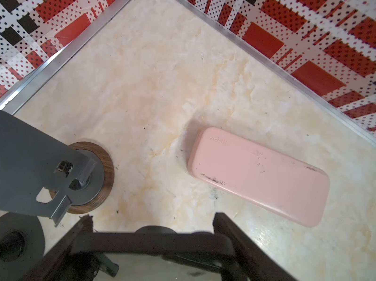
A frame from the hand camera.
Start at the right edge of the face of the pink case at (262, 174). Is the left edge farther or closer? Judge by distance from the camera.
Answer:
closer
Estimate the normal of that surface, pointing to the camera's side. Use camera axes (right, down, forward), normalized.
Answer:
x=0.18, y=-0.13, z=-0.97
